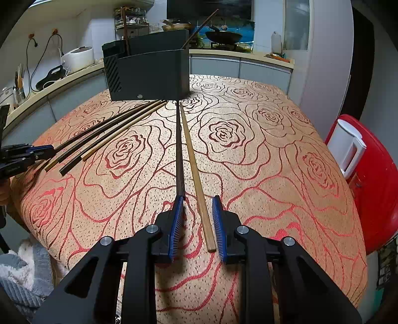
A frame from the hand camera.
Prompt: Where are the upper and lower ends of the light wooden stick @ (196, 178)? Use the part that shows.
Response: (181, 104) and (212, 252)

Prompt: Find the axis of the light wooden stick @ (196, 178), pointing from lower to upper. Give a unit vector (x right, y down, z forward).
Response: [-0.17, -0.66, 0.73]

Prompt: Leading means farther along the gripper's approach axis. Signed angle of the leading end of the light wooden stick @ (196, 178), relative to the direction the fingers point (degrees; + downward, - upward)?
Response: -28

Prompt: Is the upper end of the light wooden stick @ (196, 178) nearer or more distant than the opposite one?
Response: more distant

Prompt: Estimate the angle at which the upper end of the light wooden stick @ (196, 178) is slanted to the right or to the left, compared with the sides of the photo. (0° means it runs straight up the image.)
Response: left by 12 degrees

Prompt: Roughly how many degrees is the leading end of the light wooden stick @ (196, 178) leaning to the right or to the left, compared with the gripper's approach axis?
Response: left by 11 degrees

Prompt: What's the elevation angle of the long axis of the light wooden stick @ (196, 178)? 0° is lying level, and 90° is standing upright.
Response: 1 degree

